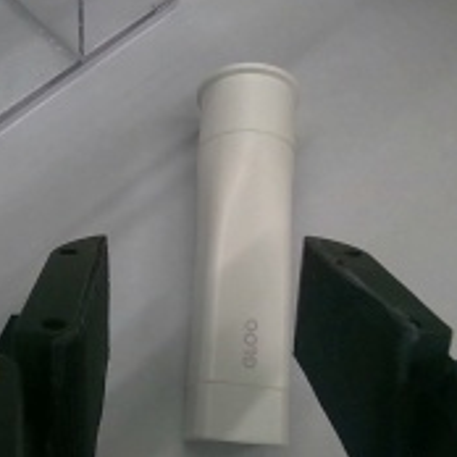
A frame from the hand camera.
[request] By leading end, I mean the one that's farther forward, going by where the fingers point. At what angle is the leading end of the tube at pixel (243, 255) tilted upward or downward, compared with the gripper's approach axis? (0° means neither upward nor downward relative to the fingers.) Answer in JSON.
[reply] {"direction": "up", "degrees": 59}
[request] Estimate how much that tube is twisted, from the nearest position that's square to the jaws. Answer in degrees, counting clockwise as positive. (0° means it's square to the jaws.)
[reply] 3
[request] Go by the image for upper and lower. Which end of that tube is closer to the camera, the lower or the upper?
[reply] Lower.
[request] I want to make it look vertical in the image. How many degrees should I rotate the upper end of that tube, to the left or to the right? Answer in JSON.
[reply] {"turn": "none", "degrees": 0}
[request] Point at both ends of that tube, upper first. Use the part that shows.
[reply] (244, 64) and (242, 442)
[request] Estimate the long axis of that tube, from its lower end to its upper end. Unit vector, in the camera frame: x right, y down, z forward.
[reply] [0.01, -0.95, 0.33]
